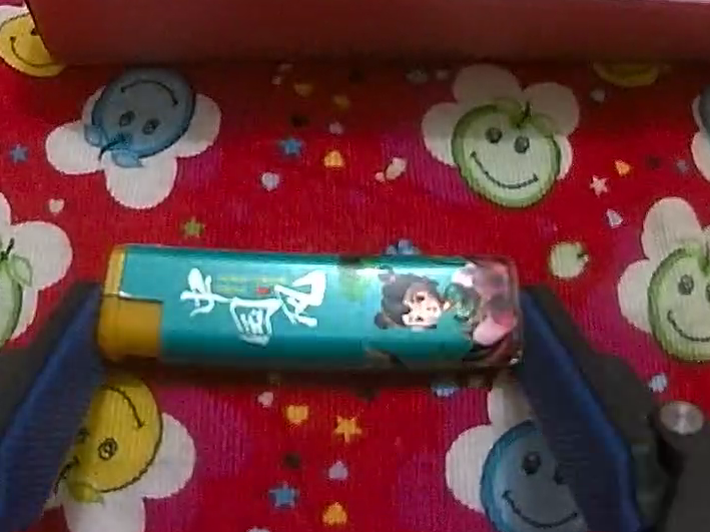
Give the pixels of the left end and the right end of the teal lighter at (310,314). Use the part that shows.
(98,306) and (521,307)
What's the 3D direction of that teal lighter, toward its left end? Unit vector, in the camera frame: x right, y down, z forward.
[-1.00, 0.00, -0.09]
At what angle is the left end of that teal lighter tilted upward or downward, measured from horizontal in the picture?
0°
